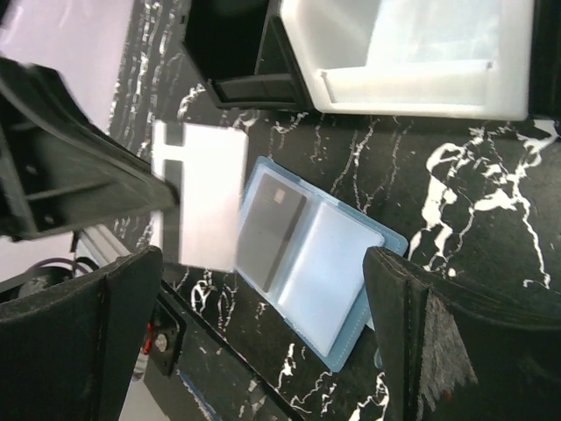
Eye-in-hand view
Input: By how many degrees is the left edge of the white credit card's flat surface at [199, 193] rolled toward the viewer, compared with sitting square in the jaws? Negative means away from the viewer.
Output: -9
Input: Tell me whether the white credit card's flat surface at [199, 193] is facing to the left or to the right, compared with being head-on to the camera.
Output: To the left.
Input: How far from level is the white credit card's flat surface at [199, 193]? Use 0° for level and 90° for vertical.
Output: 40 degrees.
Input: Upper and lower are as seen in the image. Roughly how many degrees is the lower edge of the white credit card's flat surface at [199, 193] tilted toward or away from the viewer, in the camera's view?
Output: Away from the viewer by 10 degrees.
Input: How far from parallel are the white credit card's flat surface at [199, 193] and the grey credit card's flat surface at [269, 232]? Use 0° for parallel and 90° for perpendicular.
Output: 38 degrees.
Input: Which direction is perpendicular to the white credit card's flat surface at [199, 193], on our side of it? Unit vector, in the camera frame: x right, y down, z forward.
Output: x=-0.13, y=0.21, z=-0.97
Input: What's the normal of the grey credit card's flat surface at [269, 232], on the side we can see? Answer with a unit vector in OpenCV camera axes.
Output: x=-0.67, y=-0.08, z=-0.74
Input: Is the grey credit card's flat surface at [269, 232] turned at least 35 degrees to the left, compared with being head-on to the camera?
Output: Yes.
